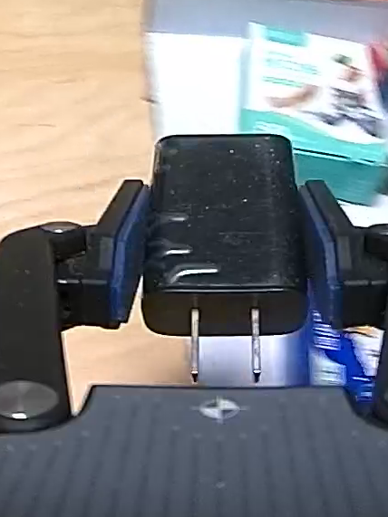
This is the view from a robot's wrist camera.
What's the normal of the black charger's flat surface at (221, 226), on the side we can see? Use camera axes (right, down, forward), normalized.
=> [-0.07, -0.62, -0.78]
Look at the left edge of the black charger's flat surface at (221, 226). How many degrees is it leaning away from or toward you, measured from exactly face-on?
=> 3° away
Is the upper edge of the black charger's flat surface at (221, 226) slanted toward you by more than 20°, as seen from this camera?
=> no
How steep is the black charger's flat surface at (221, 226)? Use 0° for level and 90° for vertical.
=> 13°
